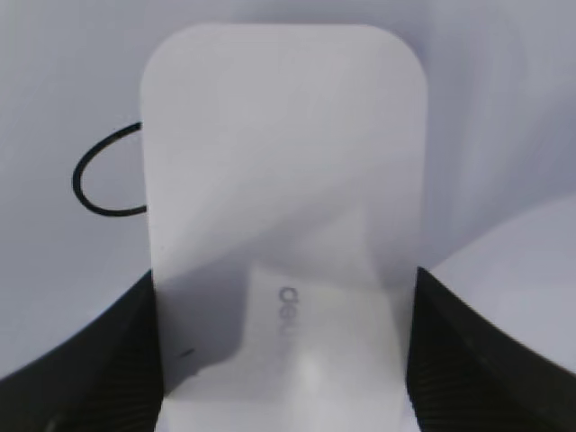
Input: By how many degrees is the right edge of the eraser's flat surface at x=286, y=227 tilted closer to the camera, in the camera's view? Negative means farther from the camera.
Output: -2
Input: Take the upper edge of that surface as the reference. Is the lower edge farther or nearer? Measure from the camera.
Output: farther
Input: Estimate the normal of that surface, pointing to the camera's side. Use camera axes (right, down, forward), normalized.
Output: (0.03, 0.27, -0.96)
